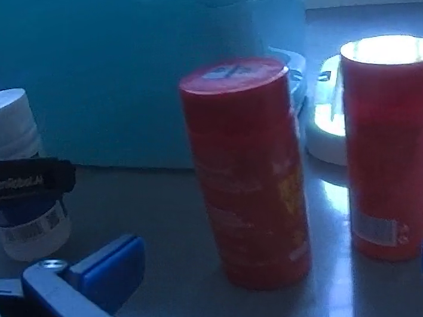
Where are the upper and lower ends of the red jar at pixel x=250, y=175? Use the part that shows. x=233, y=60 and x=268, y=289
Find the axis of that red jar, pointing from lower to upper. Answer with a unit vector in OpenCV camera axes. [-0.16, -0.88, -0.44]
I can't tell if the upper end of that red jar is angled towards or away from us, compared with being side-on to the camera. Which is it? towards us
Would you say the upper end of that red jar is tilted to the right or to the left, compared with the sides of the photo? to the left
